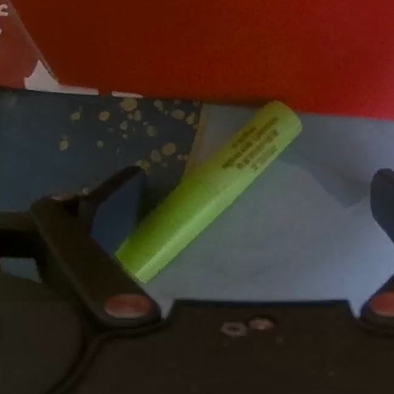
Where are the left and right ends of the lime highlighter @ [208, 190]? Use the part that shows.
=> [124, 269] and [292, 109]
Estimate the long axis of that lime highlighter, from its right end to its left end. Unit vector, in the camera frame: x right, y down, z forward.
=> [-0.72, 0.69, -0.04]
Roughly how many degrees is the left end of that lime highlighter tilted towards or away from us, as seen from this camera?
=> 4 deg towards us
